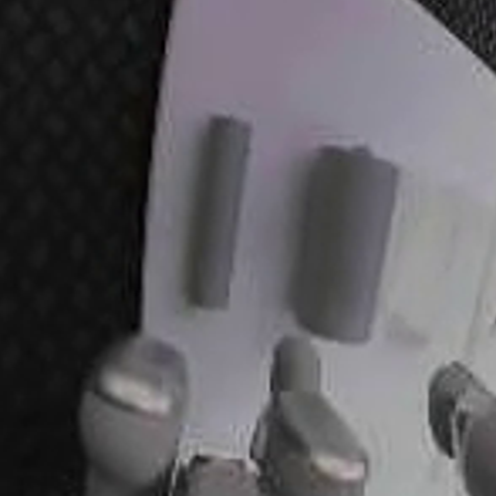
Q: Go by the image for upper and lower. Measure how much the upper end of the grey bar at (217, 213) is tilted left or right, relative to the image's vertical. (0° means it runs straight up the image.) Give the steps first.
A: Ends: upper (233, 118); lower (205, 308)
Result: right by 8 degrees
